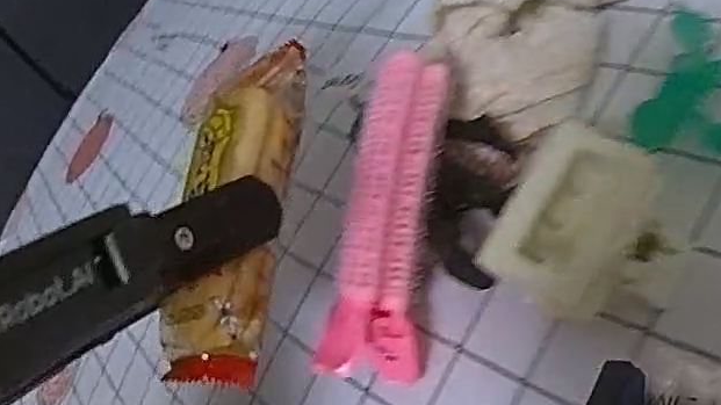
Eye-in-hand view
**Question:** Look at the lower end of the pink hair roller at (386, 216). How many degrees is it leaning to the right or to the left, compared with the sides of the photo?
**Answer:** 9° to the left

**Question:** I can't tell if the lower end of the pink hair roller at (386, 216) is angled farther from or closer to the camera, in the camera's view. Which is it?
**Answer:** closer to the camera

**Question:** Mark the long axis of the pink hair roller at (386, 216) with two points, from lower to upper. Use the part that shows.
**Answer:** (366, 381) and (419, 54)

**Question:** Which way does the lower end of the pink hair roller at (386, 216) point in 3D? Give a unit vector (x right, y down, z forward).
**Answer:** (-0.18, 0.97, -0.15)

